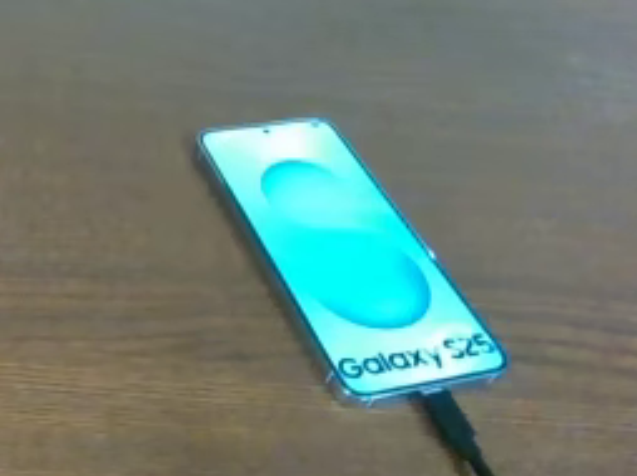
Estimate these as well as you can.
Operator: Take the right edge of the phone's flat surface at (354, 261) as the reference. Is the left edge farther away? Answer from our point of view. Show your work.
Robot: Normal (right, down, forward): [0.33, -0.67, -0.66]
Result: Nope.
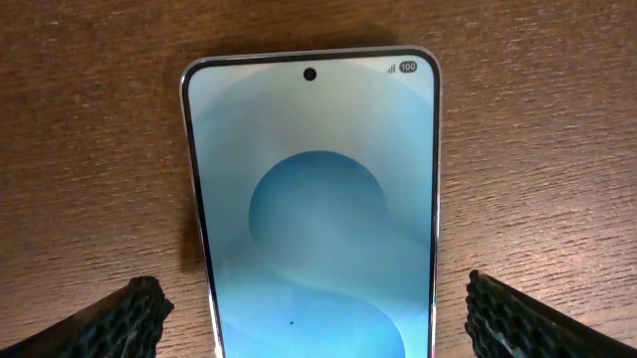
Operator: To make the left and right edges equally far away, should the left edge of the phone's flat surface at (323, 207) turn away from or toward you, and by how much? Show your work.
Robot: Normal (right, down, forward): [0.01, 0.22, -0.98]
Result: Turn it 2° away from me.
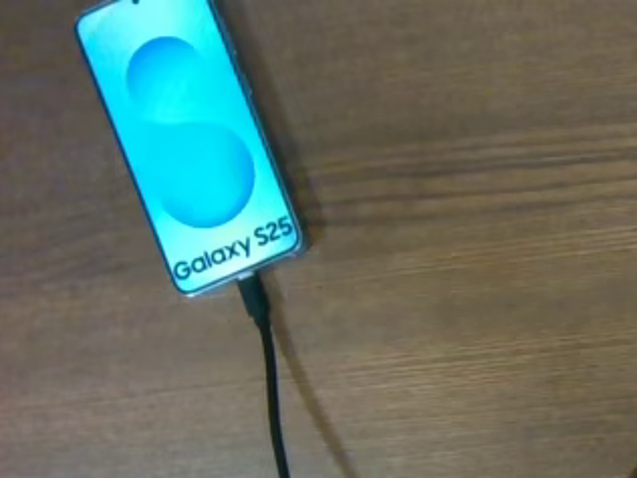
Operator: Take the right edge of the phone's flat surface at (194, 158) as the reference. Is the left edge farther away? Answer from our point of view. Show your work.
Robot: Normal (right, down, forward): [-0.49, -0.15, -0.86]
Result: Yep.
